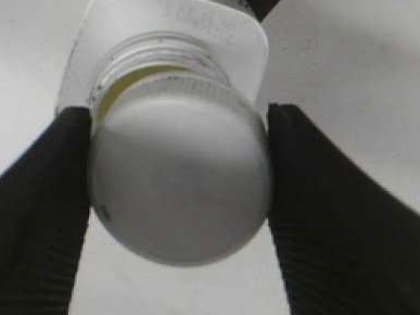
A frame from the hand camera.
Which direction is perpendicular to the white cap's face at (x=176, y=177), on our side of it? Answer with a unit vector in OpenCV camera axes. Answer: (0.03, 0.34, -0.94)
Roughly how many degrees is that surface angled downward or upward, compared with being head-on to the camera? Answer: downward by 22 degrees
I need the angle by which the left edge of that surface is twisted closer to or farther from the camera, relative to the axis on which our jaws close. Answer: farther from the camera by 2 degrees
